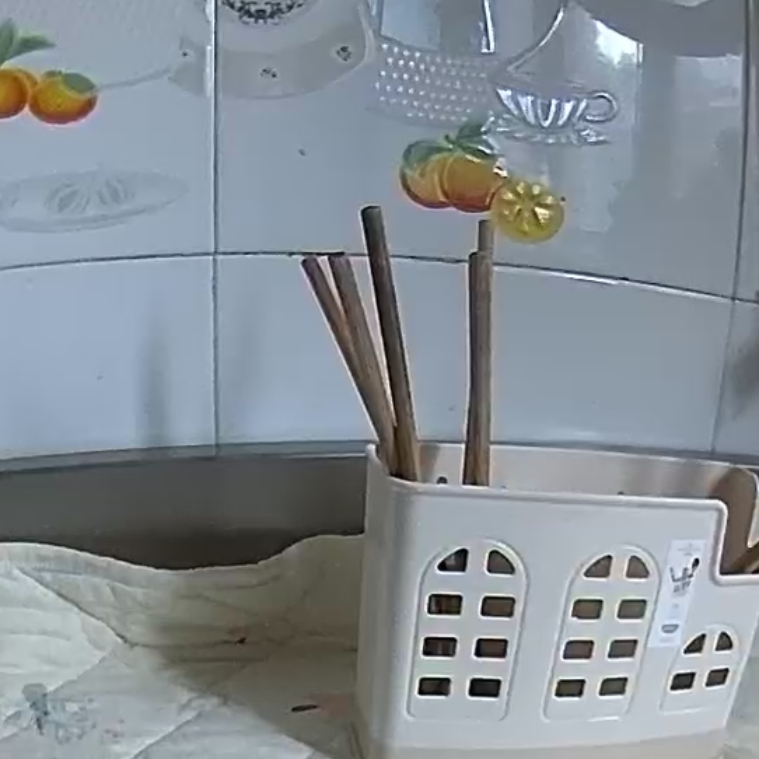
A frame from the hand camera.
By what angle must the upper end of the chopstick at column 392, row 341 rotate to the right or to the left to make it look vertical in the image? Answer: turn it right by 8 deg
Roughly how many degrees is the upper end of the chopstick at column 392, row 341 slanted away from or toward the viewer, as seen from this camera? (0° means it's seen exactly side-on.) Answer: toward by 15 deg
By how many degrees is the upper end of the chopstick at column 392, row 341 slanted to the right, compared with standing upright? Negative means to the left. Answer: -11
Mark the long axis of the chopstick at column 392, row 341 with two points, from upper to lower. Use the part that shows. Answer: column 370, row 205 and column 411, row 479
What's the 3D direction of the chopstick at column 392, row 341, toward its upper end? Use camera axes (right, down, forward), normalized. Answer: [-0.13, -0.95, -0.29]
